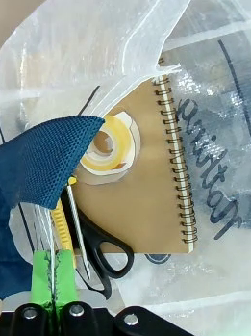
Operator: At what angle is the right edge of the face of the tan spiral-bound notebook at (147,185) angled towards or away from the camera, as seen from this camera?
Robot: 20° towards the camera
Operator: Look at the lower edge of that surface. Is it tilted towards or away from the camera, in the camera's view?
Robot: Away from the camera
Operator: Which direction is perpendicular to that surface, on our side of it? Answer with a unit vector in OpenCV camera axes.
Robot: (-0.39, 0.25, -0.89)
